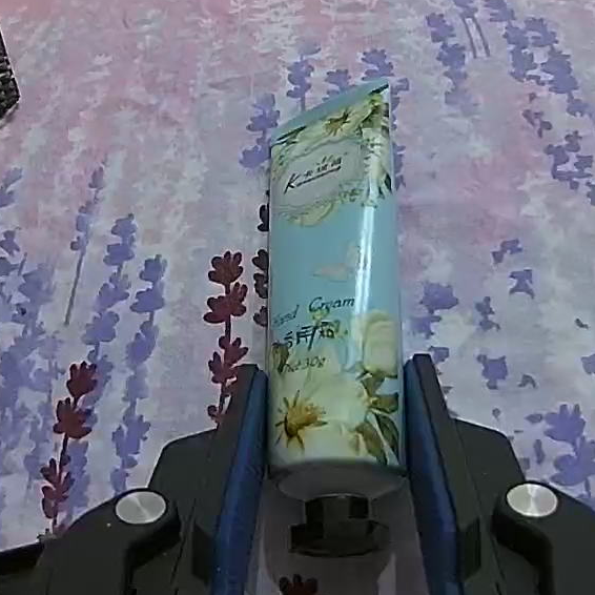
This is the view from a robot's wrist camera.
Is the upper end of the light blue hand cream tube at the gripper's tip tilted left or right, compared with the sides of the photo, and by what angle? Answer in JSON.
{"direction": "left", "degrees": 2}
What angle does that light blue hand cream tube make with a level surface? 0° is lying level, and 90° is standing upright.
3 degrees
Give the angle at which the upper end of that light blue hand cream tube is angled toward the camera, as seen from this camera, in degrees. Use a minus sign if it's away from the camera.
-40
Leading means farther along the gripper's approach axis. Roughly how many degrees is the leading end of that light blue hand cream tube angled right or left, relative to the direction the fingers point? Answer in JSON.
{"direction": "left", "degrees": 2}
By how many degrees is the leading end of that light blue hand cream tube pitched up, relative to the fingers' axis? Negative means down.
33
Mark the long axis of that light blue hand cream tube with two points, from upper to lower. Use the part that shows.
(329, 79) and (342, 554)
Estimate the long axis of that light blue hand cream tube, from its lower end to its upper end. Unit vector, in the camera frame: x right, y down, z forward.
(0.02, -0.81, 0.58)
